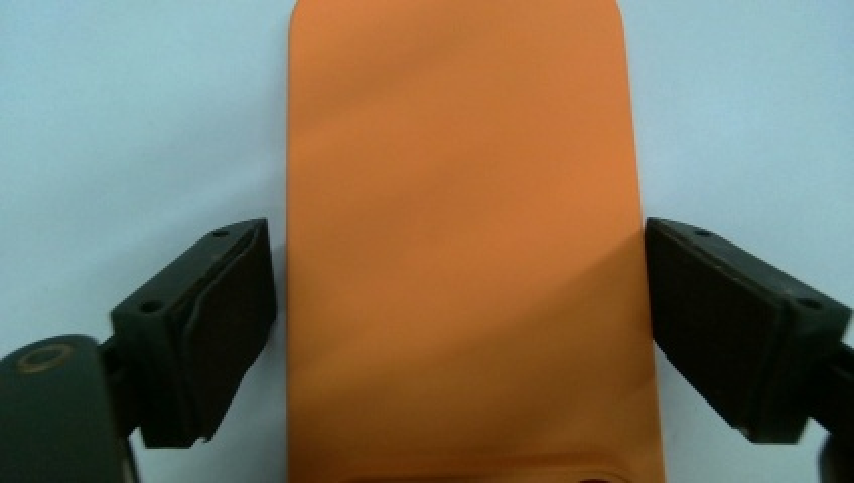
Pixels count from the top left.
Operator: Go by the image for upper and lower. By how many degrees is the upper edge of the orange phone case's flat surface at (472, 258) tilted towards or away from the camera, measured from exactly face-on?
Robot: away by 2°
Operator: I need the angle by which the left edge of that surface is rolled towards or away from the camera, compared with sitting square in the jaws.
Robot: towards by 1°
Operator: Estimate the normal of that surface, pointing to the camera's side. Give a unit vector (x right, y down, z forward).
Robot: (0.02, -0.07, -1.00)
